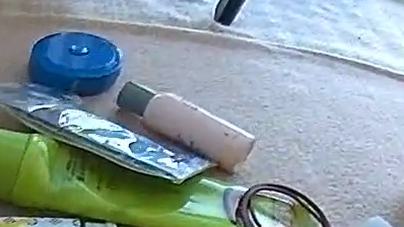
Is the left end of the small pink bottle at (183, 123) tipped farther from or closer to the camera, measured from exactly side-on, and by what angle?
Farther by 20 degrees
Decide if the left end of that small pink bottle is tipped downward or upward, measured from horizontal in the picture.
Up
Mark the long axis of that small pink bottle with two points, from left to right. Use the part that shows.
(118, 92) and (248, 156)
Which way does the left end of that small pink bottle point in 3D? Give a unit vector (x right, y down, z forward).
x=-0.83, y=-0.45, z=0.31
